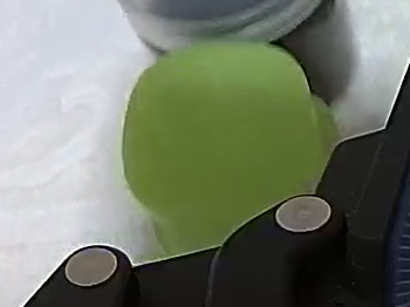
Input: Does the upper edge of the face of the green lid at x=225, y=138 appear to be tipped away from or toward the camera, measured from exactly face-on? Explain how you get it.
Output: Normal (right, down, forward): [-0.26, -0.43, -0.86]
Result: away from the camera
